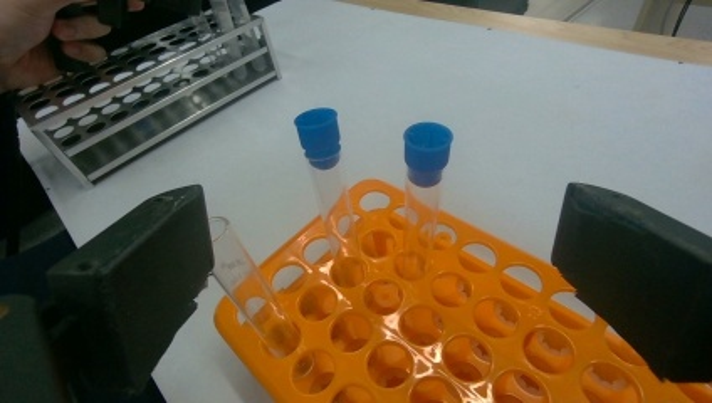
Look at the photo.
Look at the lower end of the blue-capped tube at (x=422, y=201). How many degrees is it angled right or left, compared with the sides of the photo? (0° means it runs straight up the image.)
left by 5 degrees
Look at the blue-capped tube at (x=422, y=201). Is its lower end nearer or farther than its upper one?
farther
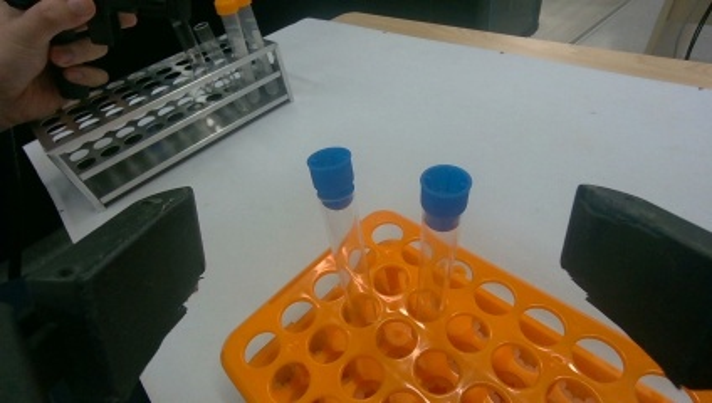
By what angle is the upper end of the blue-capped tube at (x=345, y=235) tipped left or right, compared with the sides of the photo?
left by 12 degrees
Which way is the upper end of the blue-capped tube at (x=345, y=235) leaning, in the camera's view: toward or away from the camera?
toward
